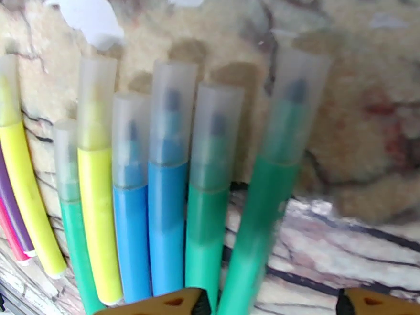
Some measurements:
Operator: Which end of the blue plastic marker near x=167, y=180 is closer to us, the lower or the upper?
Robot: upper
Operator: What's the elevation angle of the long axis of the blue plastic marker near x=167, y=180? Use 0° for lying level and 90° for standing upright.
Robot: 4°
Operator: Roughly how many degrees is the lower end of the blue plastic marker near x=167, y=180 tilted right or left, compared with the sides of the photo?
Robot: 3° left
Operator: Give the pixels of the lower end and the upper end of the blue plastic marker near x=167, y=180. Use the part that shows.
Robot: x=167, y=296 and x=178, y=61
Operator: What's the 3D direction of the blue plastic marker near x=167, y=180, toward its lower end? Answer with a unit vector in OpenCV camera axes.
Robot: x=-0.11, y=0.93, z=0.36
